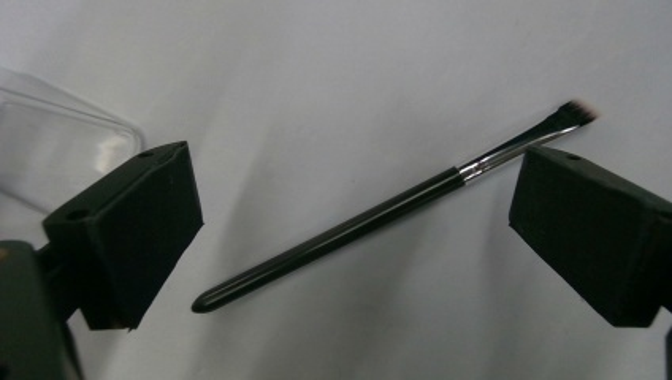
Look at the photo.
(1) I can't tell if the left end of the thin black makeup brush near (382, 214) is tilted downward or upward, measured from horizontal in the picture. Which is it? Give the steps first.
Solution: Ends: left (192, 308); right (592, 109)
Result: Downward.
